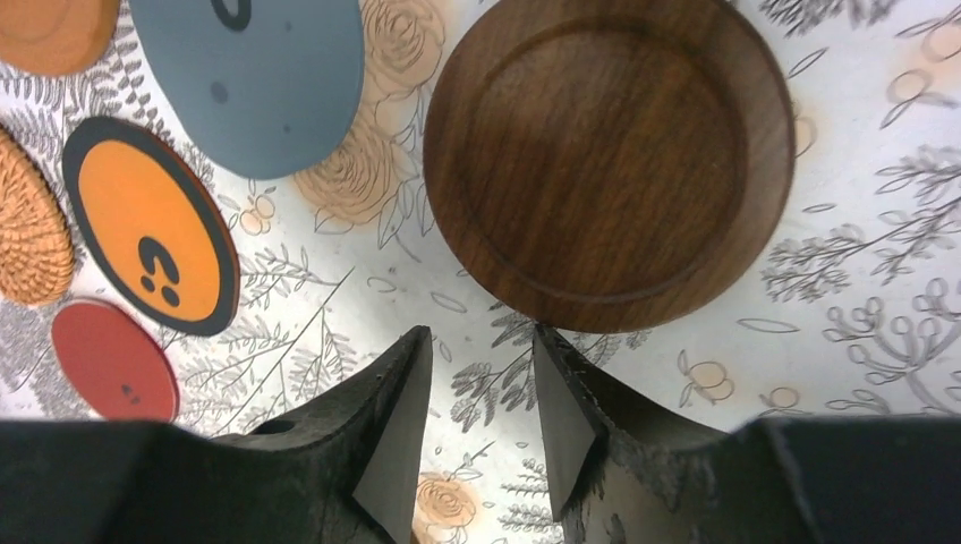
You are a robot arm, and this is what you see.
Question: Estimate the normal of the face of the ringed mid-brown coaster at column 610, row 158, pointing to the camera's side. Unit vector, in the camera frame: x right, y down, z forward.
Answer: x=-0.34, y=0.38, z=-0.86

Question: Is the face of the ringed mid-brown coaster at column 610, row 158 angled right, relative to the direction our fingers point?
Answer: nope

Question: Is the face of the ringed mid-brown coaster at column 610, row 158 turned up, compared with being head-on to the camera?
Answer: nope

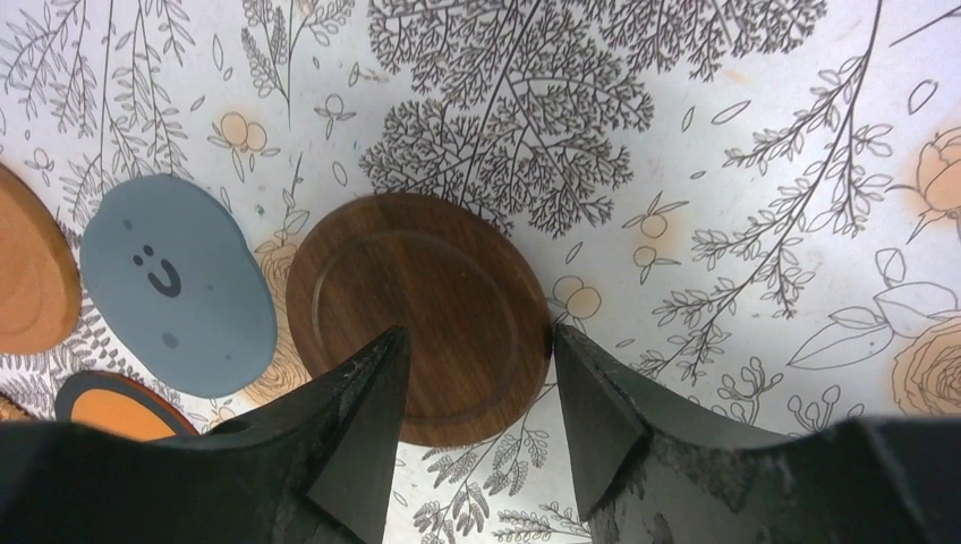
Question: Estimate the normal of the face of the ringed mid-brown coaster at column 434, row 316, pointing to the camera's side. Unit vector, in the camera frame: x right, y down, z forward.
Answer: x=-0.24, y=0.34, z=-0.91

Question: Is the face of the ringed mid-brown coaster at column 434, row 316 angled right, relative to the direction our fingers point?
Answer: nope

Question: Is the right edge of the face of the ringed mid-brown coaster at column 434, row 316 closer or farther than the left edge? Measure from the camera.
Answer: closer

